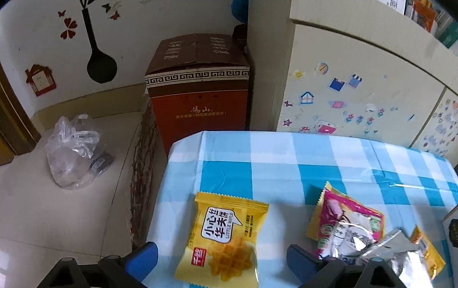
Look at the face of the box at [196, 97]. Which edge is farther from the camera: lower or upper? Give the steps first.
Normal (right, down, forward): (0.10, 0.66, -0.75)
Result: the lower edge
